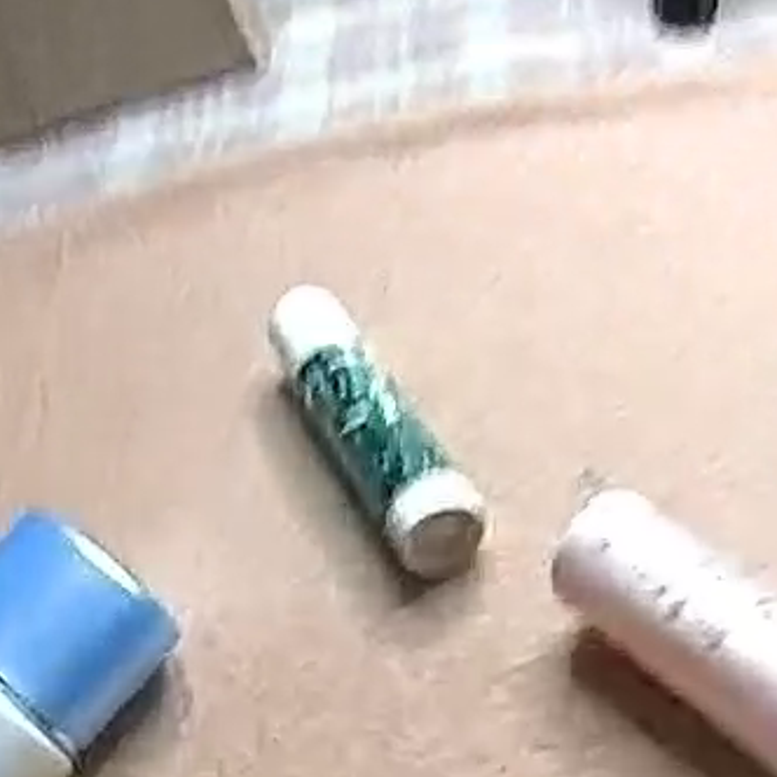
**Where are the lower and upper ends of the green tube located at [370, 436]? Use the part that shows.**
[454, 581] and [283, 293]

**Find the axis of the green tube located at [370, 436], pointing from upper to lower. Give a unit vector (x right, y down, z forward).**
x=0.36, y=0.59, z=-0.73

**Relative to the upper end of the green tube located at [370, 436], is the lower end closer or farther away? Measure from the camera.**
closer

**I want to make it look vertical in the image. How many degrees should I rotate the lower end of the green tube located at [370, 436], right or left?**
turn it left by 31 degrees

